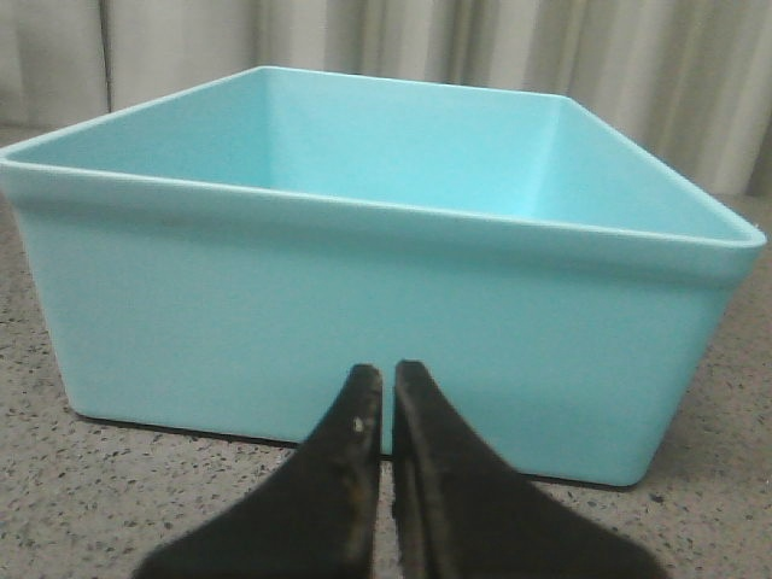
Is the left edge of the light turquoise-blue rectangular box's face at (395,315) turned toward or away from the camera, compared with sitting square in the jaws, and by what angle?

Away by 6°.

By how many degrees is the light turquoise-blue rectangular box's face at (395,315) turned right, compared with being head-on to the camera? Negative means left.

-6

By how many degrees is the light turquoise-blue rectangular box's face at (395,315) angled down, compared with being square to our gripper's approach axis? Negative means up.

8

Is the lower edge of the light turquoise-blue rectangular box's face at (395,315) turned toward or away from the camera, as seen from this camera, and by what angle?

Away by 33°.

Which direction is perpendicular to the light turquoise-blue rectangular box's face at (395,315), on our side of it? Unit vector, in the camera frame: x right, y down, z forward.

(-0.09, 0.51, -0.85)

